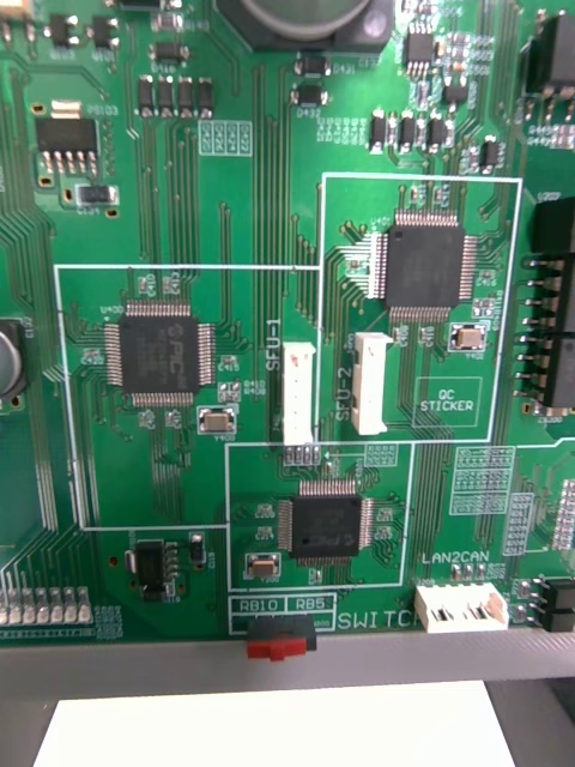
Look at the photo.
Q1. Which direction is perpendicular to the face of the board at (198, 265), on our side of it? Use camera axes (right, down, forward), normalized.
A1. x=0.08, y=0.25, z=-0.96

